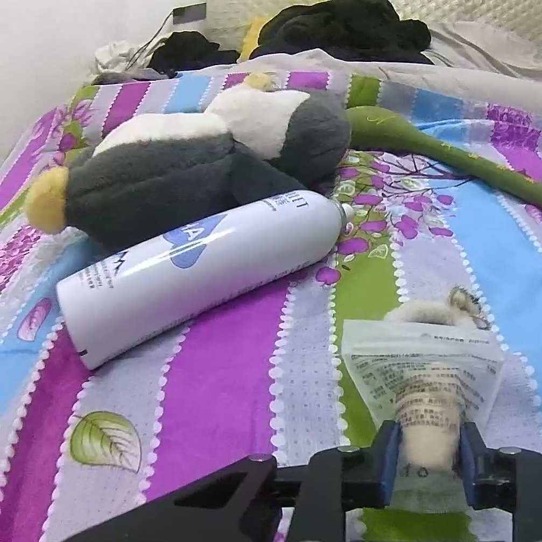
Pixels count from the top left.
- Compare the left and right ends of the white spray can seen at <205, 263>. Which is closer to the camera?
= Left.
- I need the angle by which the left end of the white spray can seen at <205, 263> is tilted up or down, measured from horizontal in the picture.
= 24 deg down.
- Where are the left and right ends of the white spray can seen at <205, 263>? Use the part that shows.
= <69, 333> and <350, 208>
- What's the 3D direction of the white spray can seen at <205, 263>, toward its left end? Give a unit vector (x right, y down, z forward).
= (-0.84, 0.35, -0.41)
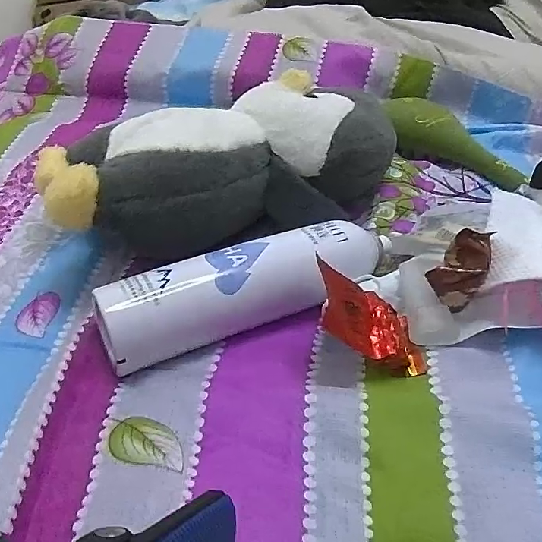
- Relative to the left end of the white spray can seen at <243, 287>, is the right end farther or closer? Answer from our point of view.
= Farther.
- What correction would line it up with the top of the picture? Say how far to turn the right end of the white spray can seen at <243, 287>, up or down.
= Turn it 21 deg down.
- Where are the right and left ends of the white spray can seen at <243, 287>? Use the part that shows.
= <386, 236> and <103, 343>
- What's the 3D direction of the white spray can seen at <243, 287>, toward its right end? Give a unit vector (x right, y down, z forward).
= (0.86, -0.30, 0.41)
